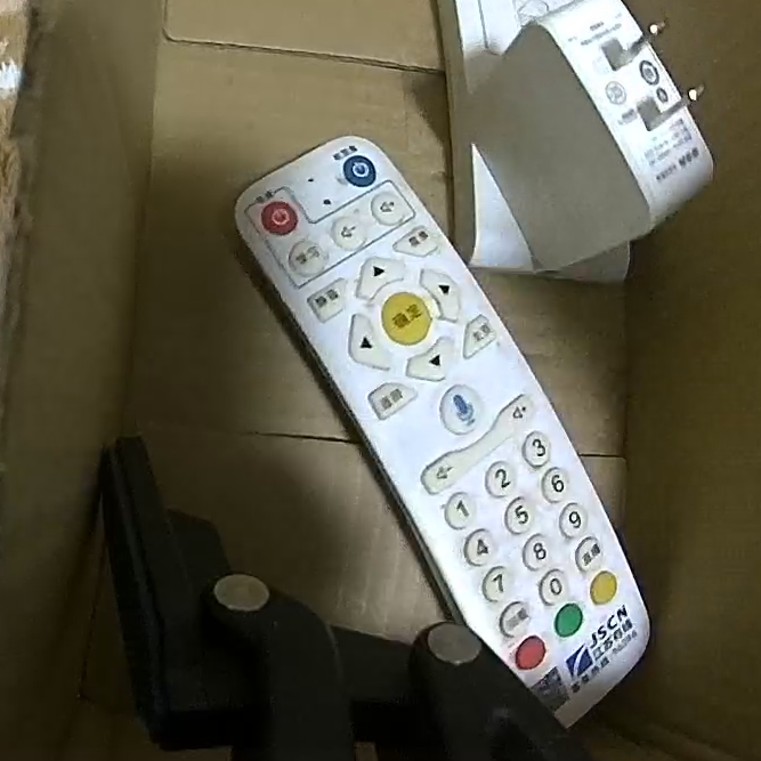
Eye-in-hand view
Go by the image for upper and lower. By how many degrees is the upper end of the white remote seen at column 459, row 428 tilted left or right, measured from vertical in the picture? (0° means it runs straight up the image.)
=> left by 29°
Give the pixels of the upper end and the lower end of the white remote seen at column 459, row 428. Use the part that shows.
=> column 286, row 158 and column 590, row 712
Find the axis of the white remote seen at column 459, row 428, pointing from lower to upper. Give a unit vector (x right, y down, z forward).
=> x=-0.53, y=-0.85, z=0.01
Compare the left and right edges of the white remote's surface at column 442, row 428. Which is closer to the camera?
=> the left edge
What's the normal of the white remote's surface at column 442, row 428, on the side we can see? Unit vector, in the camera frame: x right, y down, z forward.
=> x=0.27, y=-0.19, z=-0.94
